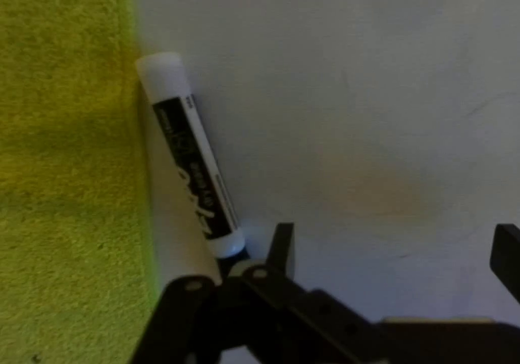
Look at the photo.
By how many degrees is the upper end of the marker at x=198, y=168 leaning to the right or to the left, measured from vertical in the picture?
21° to the left
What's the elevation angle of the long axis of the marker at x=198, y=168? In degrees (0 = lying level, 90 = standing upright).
1°
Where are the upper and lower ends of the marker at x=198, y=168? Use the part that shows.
x=153, y=54 and x=238, y=272
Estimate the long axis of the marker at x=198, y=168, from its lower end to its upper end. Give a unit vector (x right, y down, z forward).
x=-0.32, y=-0.93, z=-0.20
